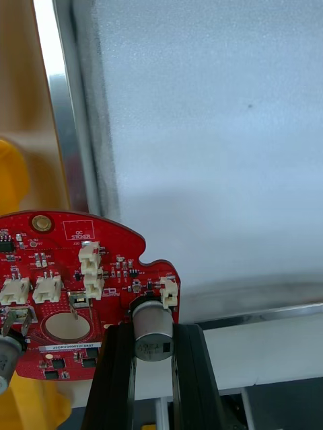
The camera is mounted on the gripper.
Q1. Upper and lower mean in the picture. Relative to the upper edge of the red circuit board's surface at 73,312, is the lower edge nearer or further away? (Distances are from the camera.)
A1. Further away

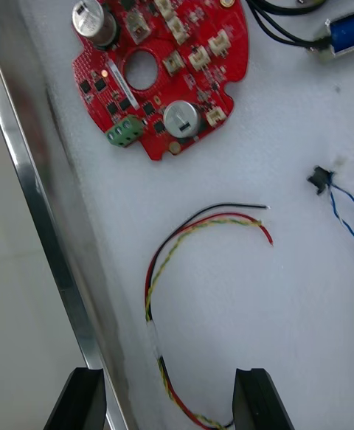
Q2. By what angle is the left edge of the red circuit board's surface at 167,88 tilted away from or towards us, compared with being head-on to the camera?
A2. Away from us by 13°

